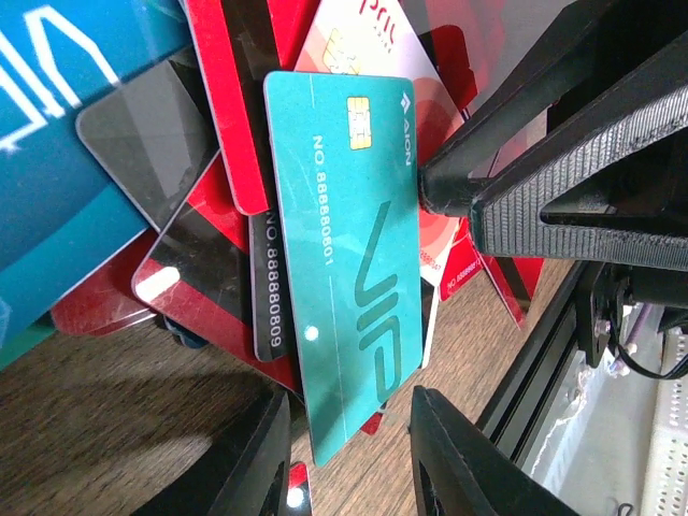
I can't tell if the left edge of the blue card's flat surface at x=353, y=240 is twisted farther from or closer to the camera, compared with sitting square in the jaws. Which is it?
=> closer
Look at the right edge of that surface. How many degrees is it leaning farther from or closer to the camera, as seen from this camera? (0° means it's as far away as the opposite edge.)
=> 53° farther
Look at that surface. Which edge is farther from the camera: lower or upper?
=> lower
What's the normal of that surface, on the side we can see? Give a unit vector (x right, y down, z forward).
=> (0.78, 0.12, -0.61)
